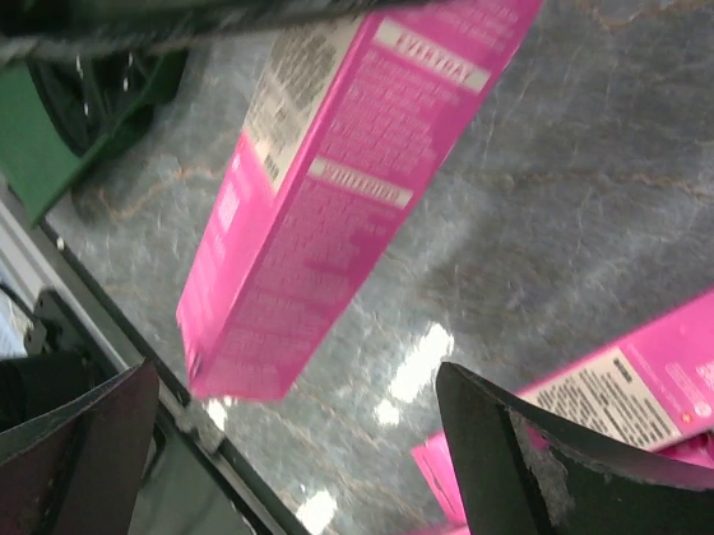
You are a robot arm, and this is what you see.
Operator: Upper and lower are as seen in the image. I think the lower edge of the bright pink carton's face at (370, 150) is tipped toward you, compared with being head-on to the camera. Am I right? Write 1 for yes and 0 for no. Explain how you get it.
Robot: Normal (right, down, forward): [0.24, 0.64, -0.73]
Result: 0
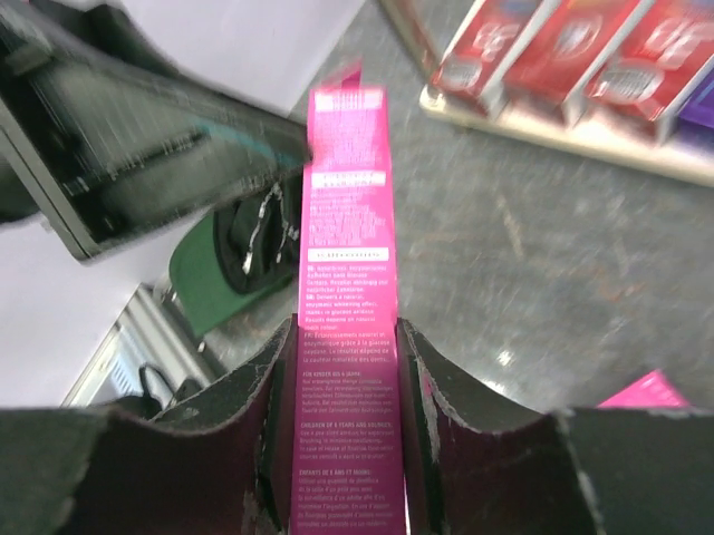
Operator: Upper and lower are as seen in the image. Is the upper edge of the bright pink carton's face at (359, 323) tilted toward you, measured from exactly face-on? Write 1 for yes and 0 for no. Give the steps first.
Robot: Normal (right, down, forward): [-0.04, -0.41, -0.91]
Result: 0
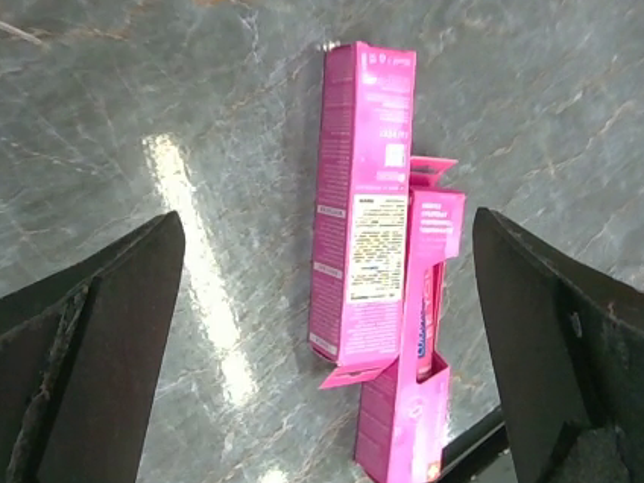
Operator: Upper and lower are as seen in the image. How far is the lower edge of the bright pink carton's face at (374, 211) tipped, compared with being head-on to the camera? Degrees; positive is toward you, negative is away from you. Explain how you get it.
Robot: Normal (right, down, forward): [0.50, 0.16, -0.85]
Result: -8
